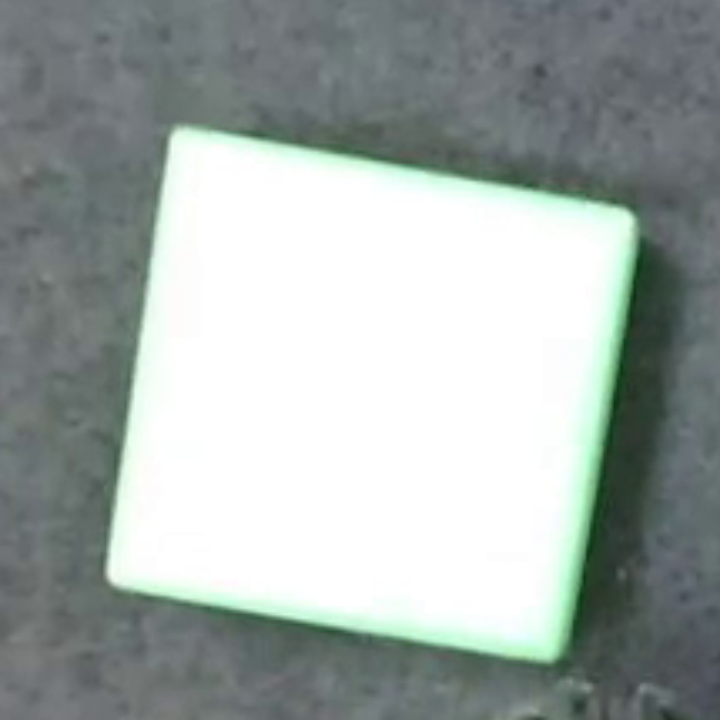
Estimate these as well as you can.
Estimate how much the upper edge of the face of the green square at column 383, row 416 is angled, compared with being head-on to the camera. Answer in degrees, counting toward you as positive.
-2
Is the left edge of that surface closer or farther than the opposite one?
farther
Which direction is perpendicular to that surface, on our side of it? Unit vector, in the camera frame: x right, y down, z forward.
(-0.24, -0.07, -0.97)
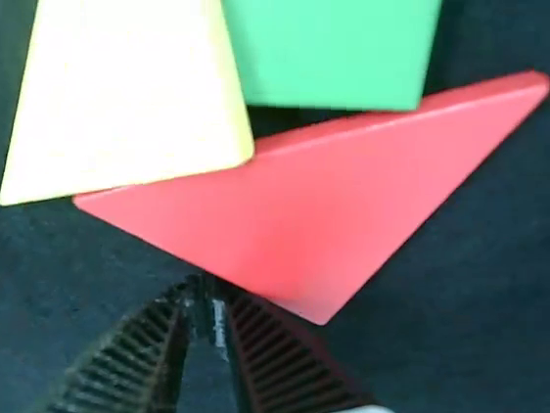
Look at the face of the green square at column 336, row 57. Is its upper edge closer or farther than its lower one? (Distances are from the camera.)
closer
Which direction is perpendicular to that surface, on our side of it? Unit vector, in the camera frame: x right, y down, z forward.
(-0.09, 0.48, -0.87)
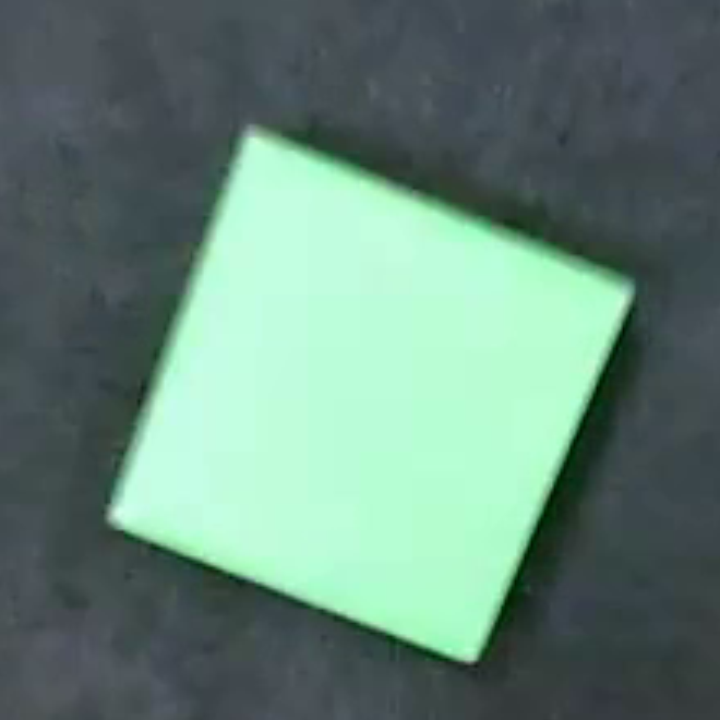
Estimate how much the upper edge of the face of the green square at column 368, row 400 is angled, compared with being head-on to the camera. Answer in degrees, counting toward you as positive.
2
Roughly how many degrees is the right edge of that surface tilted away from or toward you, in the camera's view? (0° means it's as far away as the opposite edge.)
0 degrees
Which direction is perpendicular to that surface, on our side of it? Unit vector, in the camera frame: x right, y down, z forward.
(-0.01, 0.01, -1.00)
